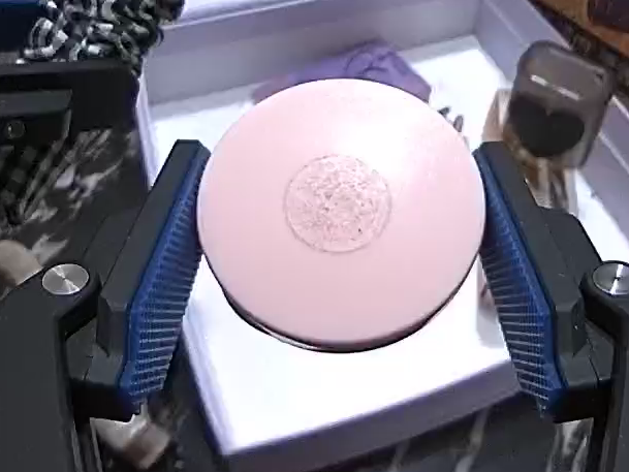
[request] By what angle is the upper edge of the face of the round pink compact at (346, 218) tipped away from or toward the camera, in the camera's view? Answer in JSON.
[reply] {"direction": "away", "degrees": 17}
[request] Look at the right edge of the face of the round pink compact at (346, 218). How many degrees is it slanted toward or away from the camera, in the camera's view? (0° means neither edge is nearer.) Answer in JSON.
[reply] {"direction": "toward", "degrees": 2}
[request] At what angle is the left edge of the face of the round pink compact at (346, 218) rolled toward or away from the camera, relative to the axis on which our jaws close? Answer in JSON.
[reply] {"direction": "away", "degrees": 2}
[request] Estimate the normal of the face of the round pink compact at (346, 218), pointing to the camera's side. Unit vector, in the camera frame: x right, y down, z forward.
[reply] [-0.08, -0.26, -0.96]
